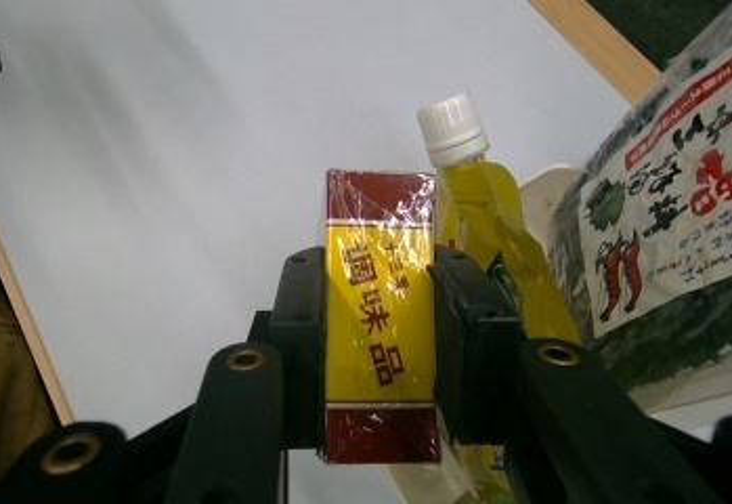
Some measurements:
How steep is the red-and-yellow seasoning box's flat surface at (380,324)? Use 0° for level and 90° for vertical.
12 degrees

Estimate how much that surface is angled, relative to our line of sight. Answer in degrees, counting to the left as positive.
-8

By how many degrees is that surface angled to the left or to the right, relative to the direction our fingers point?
to the right by 3 degrees

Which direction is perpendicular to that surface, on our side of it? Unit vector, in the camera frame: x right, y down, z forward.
(0.11, -0.13, -0.98)

